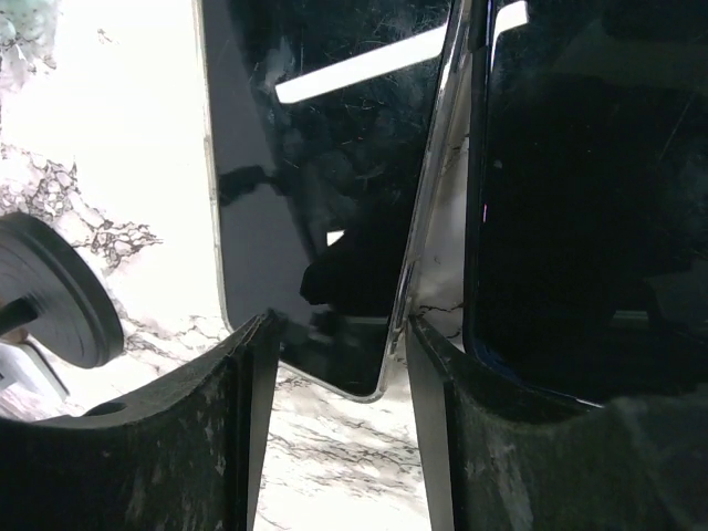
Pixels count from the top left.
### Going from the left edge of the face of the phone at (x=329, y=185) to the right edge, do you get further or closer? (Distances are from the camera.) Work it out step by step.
Normal (right, down, forward): x=-0.49, y=0.45, z=-0.74
Result: Closer.

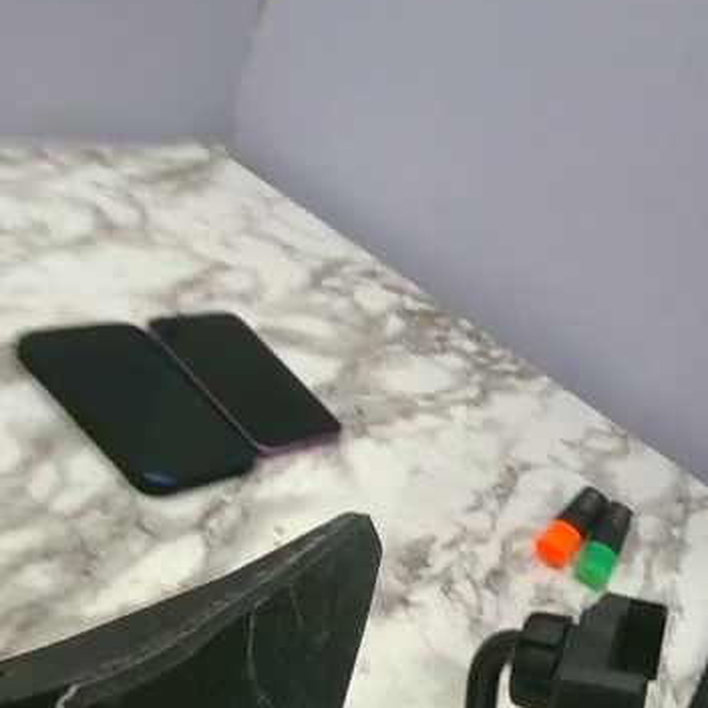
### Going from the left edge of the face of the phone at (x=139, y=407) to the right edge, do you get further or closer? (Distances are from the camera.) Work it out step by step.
Normal (right, down, forward): x=0.31, y=-0.79, z=-0.52
Result: Further.

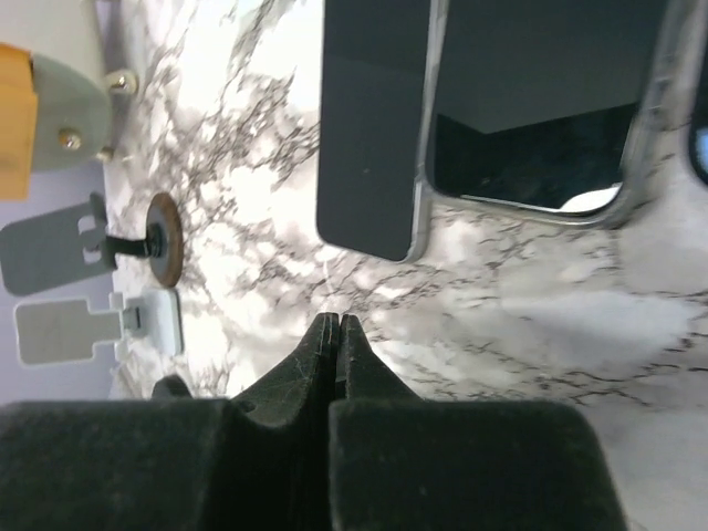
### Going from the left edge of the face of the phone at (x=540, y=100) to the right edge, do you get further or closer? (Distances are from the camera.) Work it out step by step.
Normal (right, down, forward): x=-0.75, y=0.06, z=-0.66
Result: Closer.

